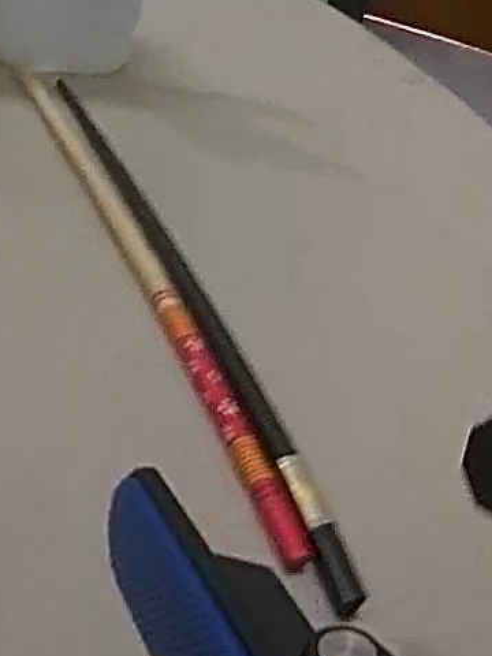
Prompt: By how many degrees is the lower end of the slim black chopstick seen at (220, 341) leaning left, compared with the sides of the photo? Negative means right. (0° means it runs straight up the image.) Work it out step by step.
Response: Ends: lower (360, 611); upper (56, 82)
Result: -30

